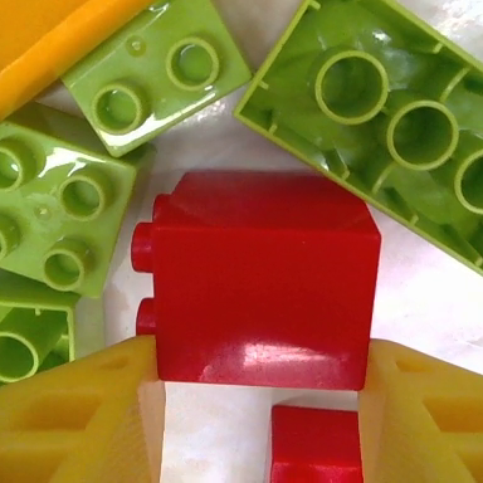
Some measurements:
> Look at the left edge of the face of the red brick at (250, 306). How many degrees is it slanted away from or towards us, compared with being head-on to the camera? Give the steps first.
Normal (right, down, forward): (-0.08, 0.37, -0.92)
Result: Away by 4°.
